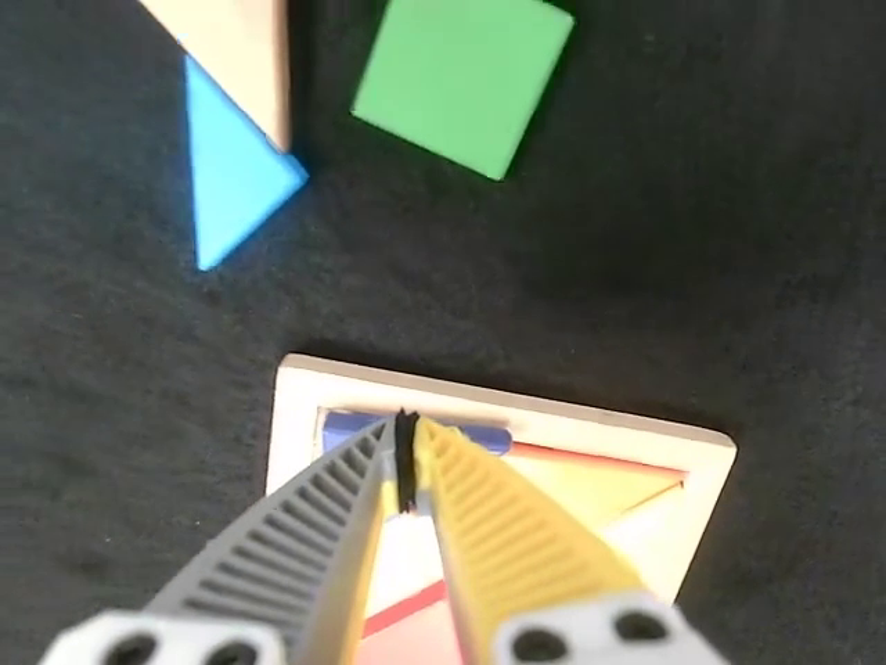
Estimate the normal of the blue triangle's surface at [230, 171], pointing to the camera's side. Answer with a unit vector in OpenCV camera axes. x=0.02, y=0.44, z=-0.90
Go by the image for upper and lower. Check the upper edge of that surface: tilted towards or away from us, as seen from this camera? towards
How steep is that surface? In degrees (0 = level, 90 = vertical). 1°
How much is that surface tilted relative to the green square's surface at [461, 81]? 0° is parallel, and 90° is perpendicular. 1°
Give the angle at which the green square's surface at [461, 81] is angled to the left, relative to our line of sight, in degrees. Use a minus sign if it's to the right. -3
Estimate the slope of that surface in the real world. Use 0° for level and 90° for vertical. 0°
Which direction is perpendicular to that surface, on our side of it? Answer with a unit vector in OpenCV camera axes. x=0.02, y=0.44, z=-0.90
